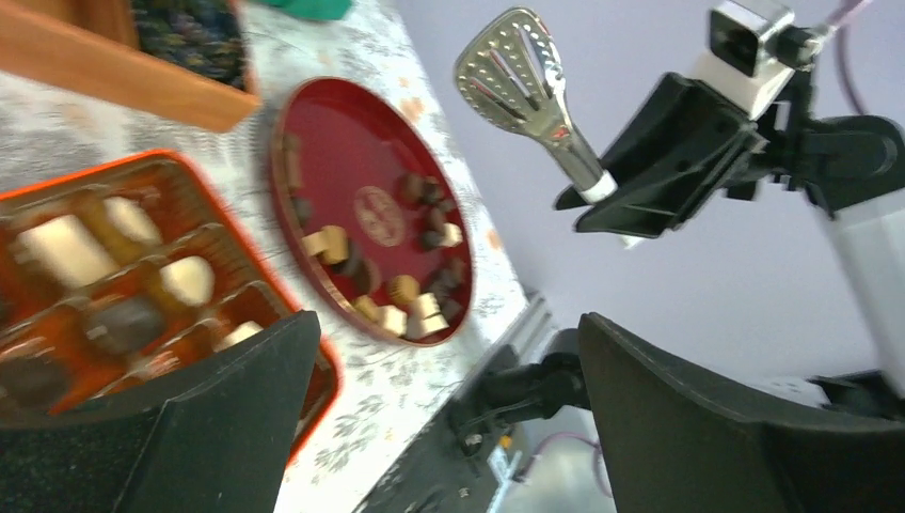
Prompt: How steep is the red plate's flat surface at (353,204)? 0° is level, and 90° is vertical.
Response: 1°.

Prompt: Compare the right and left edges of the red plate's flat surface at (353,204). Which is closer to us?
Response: The left edge.

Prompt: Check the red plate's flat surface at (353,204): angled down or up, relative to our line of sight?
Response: Up.

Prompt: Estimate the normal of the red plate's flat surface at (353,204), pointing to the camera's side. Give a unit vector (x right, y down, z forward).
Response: (0.81, -0.36, -0.46)

